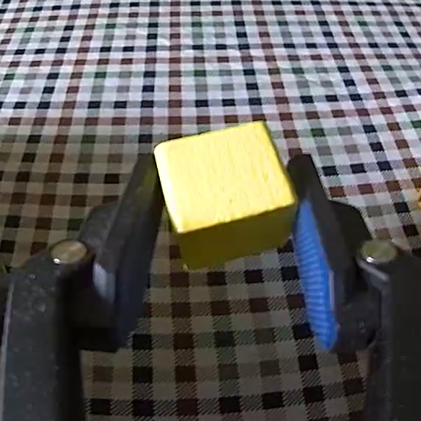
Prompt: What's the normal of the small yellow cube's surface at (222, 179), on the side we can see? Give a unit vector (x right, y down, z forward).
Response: [-0.06, -0.39, -0.92]

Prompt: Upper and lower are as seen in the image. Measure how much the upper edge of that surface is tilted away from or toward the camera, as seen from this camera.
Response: 27° away

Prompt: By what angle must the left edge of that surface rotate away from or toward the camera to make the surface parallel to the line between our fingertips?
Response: turn it 3° toward the camera

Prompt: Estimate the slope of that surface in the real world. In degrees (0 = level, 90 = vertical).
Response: 11°

